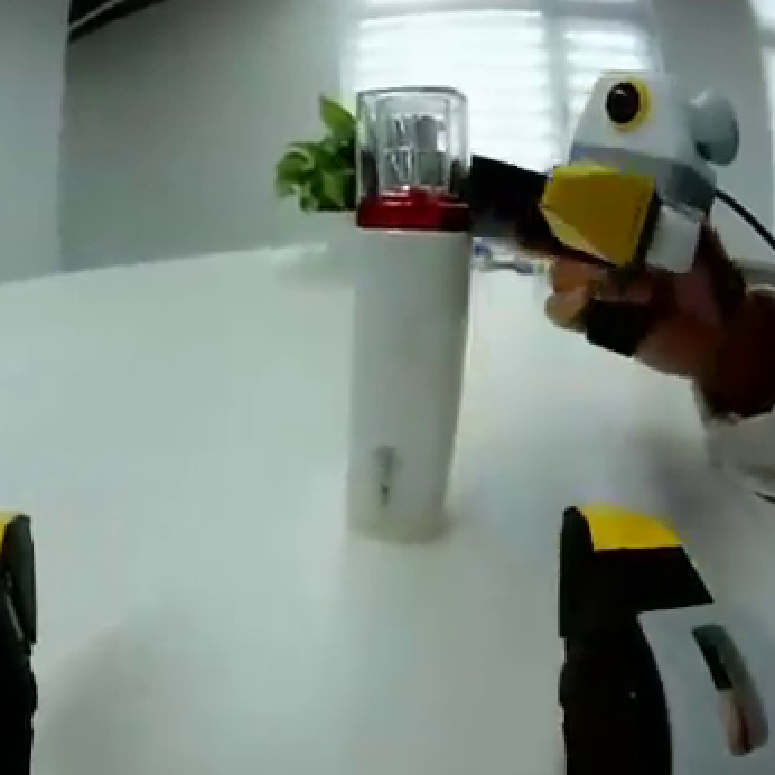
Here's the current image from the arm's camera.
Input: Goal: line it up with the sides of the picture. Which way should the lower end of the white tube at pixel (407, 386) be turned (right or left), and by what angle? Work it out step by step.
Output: Ends: lower (393, 540); upper (413, 230)
Result: turn it right by 4°
